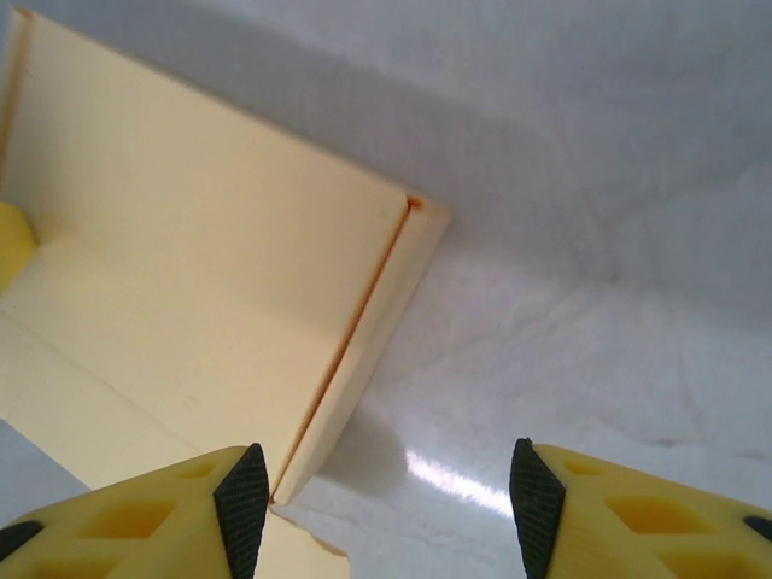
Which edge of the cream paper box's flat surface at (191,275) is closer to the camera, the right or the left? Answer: right
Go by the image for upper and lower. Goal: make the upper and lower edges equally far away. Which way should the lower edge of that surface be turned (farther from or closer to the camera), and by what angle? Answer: turn it 7 deg closer to the camera
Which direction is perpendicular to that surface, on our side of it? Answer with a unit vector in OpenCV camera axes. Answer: [-0.29, 0.12, -0.95]
